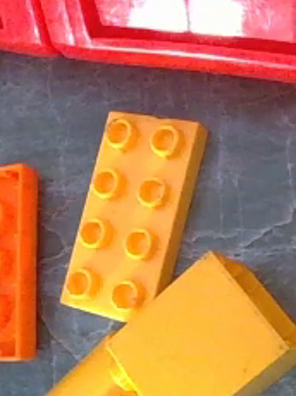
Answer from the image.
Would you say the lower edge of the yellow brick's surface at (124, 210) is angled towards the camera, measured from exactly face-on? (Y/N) Y
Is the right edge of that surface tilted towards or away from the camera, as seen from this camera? Towards the camera
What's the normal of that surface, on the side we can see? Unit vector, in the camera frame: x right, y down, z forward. x=-0.39, y=-0.21, z=-0.90
